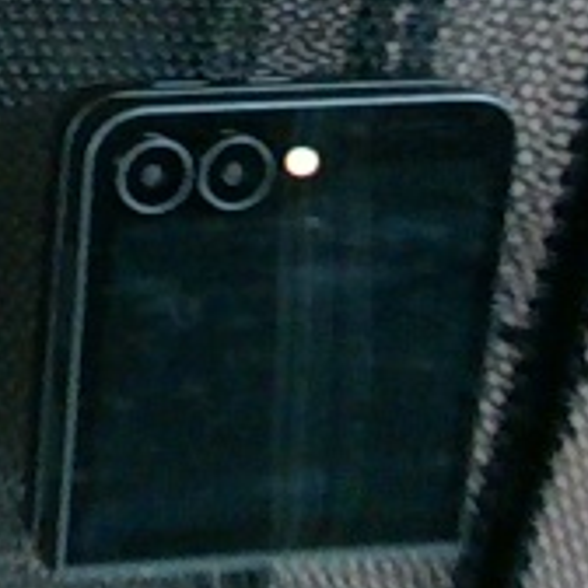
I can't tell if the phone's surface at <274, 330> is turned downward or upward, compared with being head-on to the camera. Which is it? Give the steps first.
Normal (right, down, forward): (0.47, 0.35, -0.81)
Result: down
